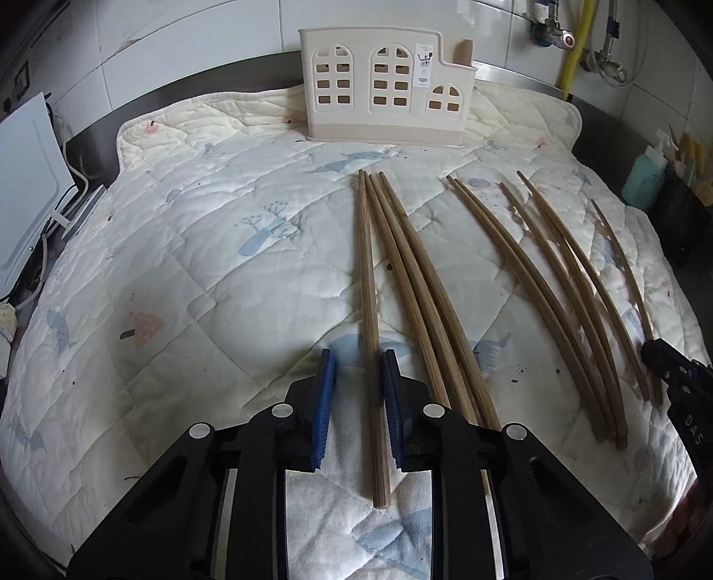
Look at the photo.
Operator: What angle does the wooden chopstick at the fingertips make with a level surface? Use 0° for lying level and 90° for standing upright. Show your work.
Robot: Ends: lower (x=381, y=508); upper (x=359, y=170)
Axis, upper to lower (right, down, forward): [0.03, 0.80, -0.60]
Up: [0.00, -0.61, -0.80]
Result: 0 degrees
